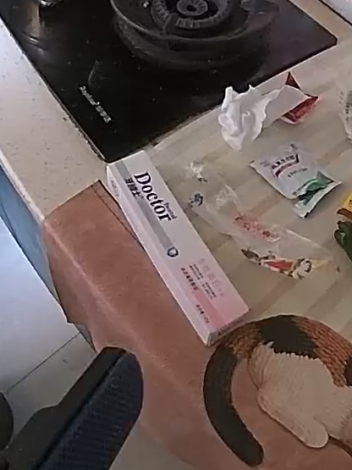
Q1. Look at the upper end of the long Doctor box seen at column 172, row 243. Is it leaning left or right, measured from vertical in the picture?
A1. Left

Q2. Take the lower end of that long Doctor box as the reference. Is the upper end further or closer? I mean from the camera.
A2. Further

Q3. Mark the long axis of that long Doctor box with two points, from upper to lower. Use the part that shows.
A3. column 121, row 155 and column 227, row 328

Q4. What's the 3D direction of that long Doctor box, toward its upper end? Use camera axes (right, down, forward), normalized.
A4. x=-0.49, y=-0.77, z=0.41

